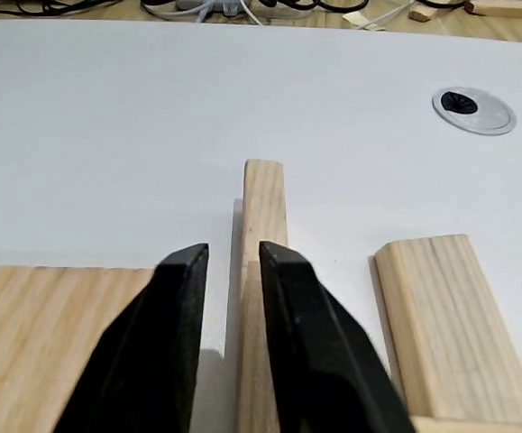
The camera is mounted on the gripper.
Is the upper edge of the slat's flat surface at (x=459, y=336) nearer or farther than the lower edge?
Farther

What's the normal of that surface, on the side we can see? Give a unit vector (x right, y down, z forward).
[0.04, -0.57, -0.82]

